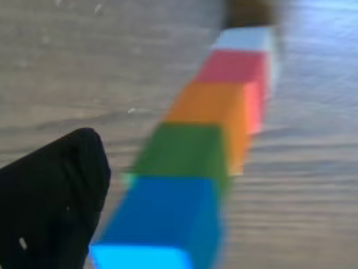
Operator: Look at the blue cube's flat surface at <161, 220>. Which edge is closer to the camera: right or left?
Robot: right
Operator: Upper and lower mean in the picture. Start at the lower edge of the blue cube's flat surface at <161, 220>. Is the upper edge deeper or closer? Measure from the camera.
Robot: deeper
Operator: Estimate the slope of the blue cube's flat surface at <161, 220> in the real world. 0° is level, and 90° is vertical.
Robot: 90°
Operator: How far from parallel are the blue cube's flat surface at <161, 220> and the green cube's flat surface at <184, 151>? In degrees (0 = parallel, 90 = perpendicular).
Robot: 3°
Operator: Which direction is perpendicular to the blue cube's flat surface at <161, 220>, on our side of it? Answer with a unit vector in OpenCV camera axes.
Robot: [-0.19, -0.79, -0.59]
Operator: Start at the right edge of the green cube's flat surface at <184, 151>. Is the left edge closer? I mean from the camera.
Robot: no
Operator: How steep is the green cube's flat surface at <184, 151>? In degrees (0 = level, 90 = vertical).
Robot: 88°
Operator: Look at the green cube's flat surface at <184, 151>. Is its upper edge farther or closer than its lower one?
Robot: farther
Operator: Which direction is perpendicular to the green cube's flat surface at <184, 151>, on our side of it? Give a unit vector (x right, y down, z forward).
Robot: [-0.22, -0.76, -0.61]
